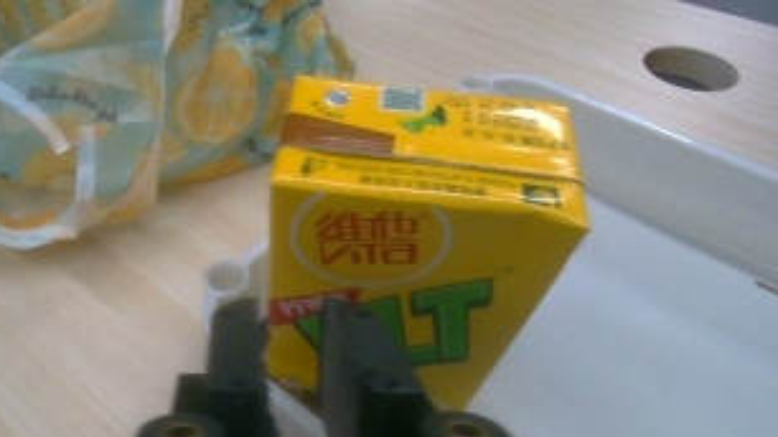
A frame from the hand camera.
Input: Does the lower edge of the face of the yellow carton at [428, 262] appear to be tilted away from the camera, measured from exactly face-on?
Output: Yes
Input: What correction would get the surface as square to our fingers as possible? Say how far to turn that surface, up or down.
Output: Turn it up by 33 degrees
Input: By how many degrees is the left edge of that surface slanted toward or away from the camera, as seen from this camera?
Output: Toward the camera by 3 degrees
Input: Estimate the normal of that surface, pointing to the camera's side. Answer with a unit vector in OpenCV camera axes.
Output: x=0.00, y=0.66, z=-0.75
